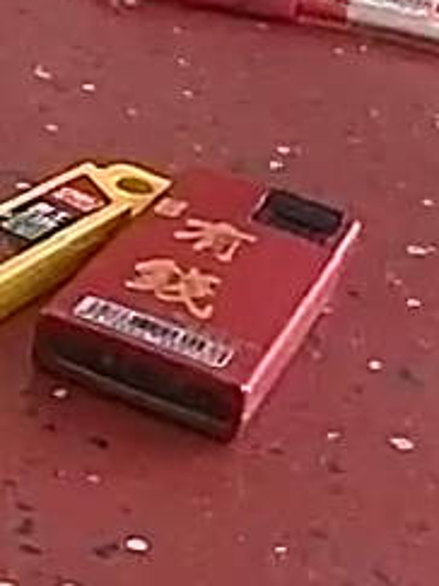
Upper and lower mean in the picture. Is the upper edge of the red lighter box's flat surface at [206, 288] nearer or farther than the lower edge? Farther
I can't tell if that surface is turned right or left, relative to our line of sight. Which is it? Right
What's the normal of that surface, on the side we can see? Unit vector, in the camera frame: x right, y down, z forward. (0.22, -0.84, -0.49)
